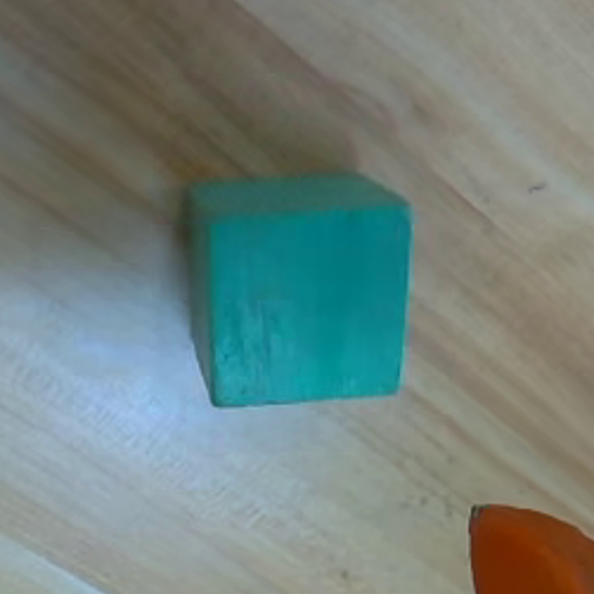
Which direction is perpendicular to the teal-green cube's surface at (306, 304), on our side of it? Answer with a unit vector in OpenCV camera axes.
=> [0.19, 0.26, -0.95]
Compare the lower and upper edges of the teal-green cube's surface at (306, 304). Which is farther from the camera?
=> lower
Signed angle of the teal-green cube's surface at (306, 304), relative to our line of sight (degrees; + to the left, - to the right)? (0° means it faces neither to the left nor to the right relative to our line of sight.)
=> -12
